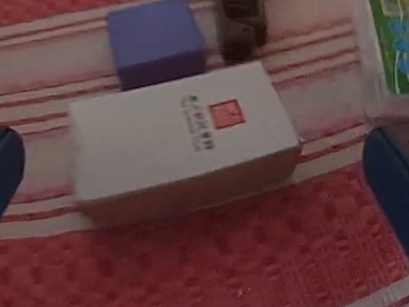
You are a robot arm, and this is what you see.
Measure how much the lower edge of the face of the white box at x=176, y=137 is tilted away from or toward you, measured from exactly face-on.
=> 27° toward me
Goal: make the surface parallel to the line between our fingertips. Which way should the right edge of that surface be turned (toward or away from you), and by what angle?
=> turn it 3° away from me
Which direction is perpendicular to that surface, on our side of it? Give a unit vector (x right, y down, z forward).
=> (-0.02, -0.41, -0.91)
